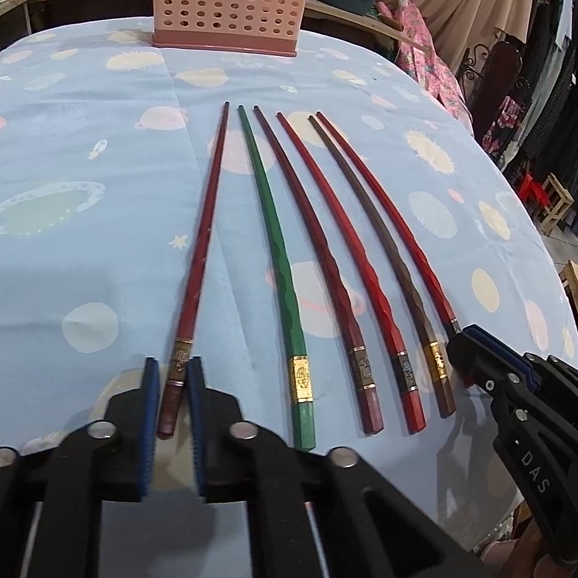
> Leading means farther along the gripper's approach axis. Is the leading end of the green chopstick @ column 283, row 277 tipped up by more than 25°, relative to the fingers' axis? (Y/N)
Y
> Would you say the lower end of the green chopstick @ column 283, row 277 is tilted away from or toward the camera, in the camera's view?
toward the camera
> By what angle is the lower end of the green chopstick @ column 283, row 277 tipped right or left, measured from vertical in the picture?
11° right
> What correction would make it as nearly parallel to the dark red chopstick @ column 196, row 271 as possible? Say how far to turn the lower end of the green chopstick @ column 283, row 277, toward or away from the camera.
turn it 3° toward the camera
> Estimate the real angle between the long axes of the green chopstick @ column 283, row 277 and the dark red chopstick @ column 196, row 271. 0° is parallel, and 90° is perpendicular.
11°
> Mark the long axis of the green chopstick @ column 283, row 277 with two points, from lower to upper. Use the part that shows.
column 306, row 450 and column 239, row 107
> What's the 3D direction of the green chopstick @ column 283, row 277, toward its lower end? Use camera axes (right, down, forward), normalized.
x=0.17, y=0.87, z=-0.47
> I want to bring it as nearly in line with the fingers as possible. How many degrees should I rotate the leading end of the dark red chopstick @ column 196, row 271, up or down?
turn it 44° down
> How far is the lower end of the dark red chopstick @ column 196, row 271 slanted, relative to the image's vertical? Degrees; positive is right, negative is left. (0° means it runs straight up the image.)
-11
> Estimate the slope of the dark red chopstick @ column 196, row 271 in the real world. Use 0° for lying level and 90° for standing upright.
0°
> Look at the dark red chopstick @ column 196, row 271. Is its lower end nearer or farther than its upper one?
nearer
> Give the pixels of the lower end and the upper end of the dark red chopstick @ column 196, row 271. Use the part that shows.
column 163, row 439 and column 226, row 102
